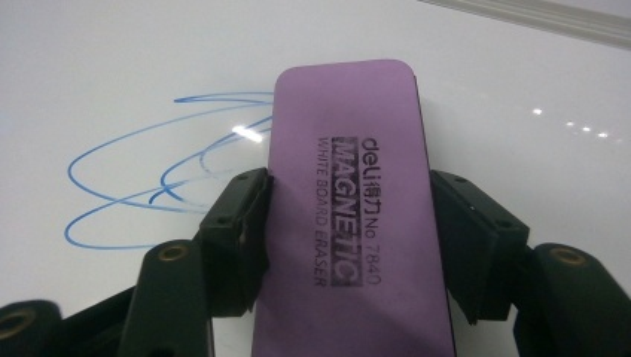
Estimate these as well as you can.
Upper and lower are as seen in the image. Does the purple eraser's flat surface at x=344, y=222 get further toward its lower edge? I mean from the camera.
no
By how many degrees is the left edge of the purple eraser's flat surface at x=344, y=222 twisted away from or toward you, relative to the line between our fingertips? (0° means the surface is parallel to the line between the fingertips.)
away from me by 7°
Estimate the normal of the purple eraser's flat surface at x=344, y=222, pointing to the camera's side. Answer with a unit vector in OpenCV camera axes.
[-0.11, -0.36, -0.93]
